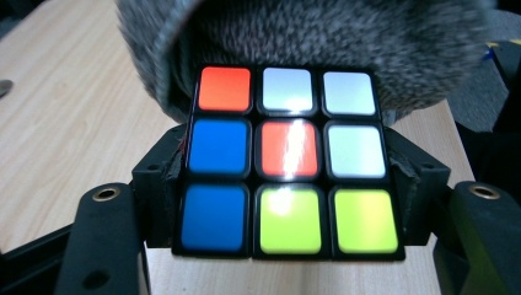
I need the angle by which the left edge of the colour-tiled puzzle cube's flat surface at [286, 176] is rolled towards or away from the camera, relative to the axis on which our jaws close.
0 degrees
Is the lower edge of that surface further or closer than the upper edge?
closer
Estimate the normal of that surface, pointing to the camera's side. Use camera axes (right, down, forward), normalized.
(0.00, -0.35, -0.94)
